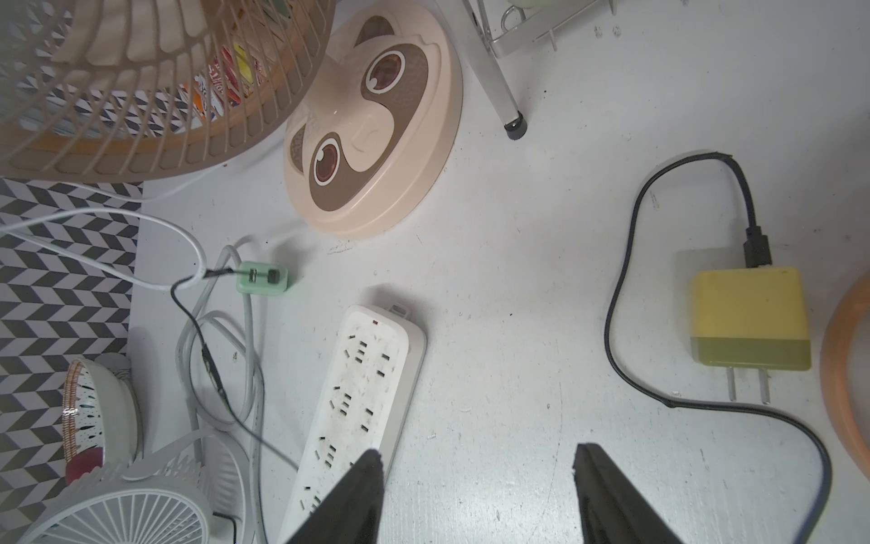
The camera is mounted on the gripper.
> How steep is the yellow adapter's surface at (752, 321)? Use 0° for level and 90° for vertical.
6 deg
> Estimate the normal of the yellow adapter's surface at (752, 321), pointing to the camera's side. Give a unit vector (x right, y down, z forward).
[-0.52, -0.20, -0.83]
